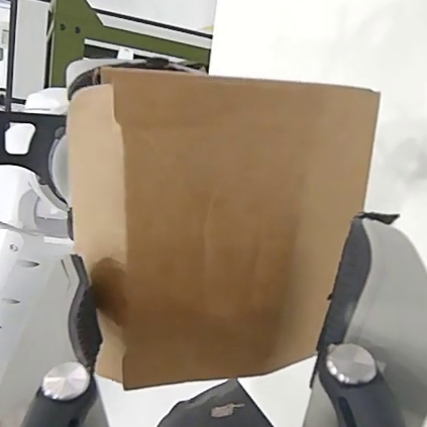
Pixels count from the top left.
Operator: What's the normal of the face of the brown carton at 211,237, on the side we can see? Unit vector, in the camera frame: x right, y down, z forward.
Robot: (0.23, 0.16, -0.96)
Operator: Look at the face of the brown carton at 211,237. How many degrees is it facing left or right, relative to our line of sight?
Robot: 13° right
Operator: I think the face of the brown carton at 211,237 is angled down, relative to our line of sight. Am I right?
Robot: yes
